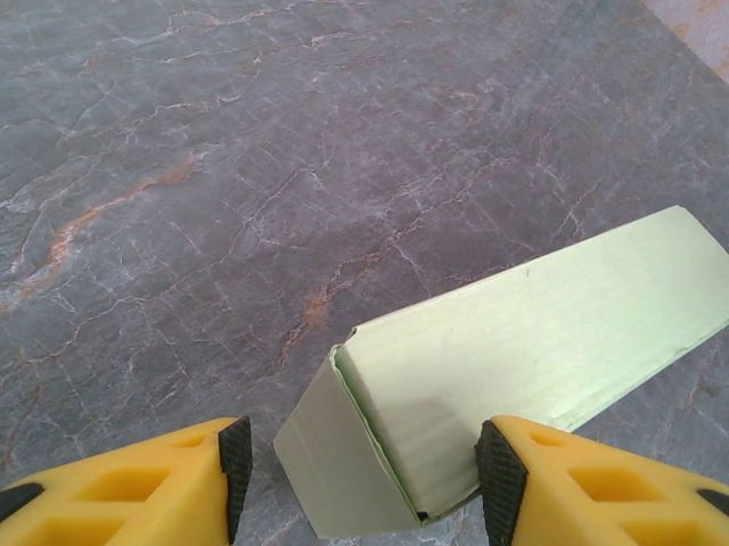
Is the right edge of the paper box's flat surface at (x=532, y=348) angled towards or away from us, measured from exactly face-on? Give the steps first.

Normal (right, down, forward): x=0.30, y=-0.46, z=-0.83
Result: Away from us

